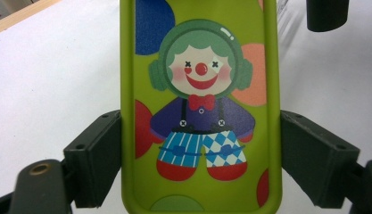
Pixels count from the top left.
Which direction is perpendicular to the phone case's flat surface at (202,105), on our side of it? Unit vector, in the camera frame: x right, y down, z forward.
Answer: (0.03, -0.04, -1.00)
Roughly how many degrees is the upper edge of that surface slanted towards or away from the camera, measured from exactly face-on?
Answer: Away from the camera by 3°.
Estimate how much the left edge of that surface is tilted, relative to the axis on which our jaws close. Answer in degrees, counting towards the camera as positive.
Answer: 1
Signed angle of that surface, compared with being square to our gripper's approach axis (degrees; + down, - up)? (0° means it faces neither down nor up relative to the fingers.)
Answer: -20
